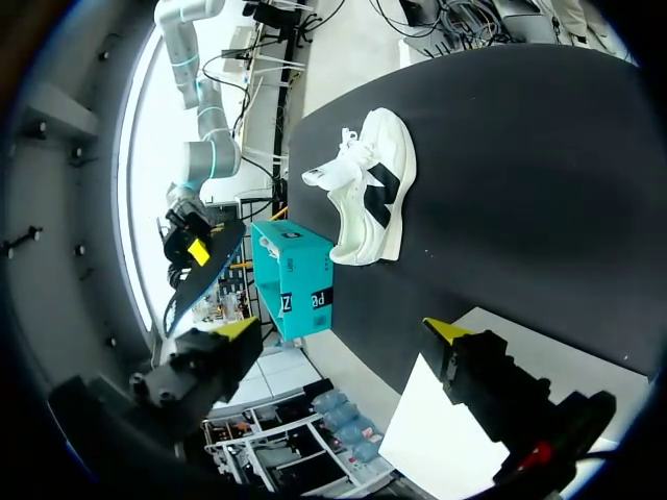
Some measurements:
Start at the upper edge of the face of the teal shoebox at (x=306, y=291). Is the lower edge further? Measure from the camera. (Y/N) Y
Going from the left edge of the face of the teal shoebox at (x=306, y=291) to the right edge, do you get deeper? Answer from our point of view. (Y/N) Y
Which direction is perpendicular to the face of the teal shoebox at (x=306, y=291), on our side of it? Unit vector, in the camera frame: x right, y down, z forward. (0.52, 0.26, -0.81)
